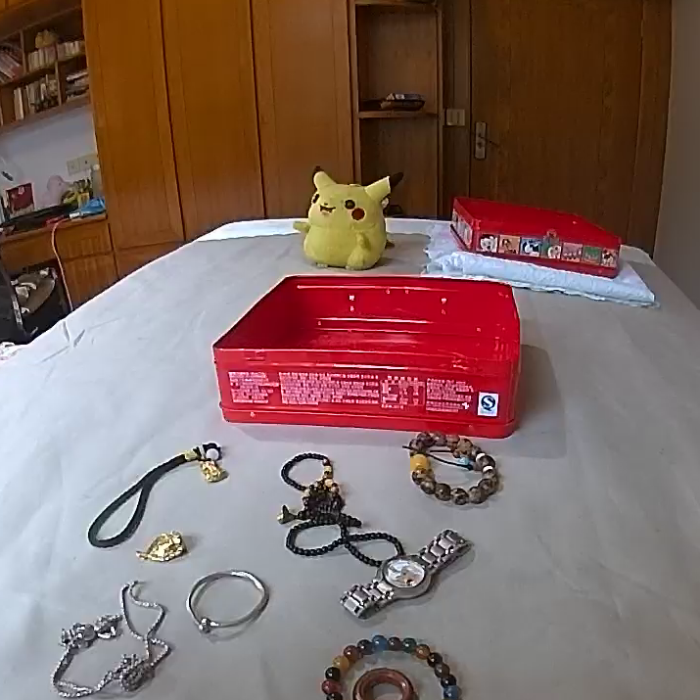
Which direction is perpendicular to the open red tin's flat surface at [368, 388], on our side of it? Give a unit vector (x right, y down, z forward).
[-0.20, 0.34, -0.92]
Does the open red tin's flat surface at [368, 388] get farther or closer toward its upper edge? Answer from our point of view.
Closer
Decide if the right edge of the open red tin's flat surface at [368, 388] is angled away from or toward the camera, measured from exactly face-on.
Toward the camera
